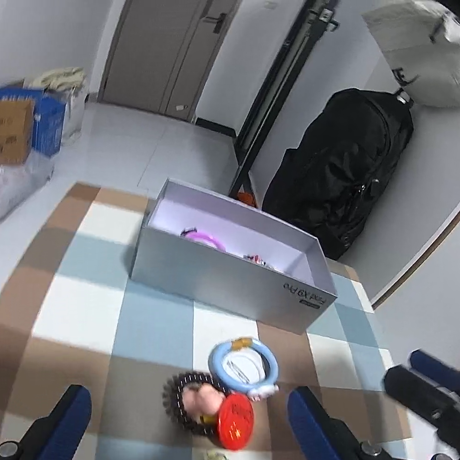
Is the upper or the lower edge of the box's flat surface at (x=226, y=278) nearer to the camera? the upper edge
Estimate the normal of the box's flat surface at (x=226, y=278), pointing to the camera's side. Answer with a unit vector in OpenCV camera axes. [-0.01, 0.52, -0.85]
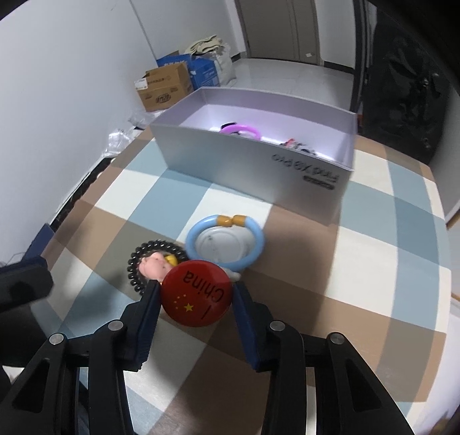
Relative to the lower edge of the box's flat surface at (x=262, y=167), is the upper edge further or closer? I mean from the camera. closer
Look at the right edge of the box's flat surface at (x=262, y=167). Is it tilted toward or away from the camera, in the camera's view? toward the camera
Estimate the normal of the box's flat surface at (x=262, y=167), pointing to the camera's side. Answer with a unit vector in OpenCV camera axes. [-0.50, 0.74, -0.46]
